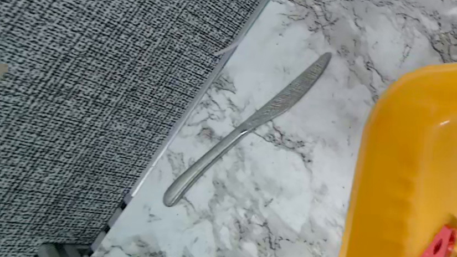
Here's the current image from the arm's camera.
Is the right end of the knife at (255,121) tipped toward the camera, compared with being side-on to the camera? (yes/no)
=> Yes
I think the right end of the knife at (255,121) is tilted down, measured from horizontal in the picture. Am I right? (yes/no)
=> No
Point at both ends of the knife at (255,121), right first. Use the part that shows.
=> (334,57) and (158,199)
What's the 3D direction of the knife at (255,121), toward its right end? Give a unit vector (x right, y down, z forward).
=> x=0.63, y=-0.58, z=-0.51
